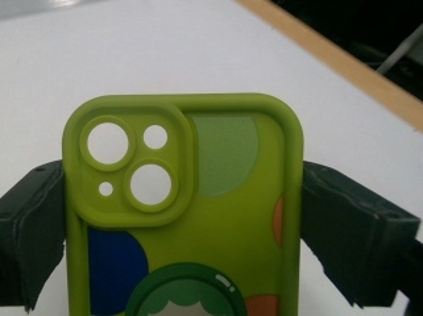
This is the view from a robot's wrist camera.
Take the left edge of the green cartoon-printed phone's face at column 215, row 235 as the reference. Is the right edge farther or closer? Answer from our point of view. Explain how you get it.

Normal (right, down, forward): x=0.19, y=0.05, z=-0.98
Result: farther

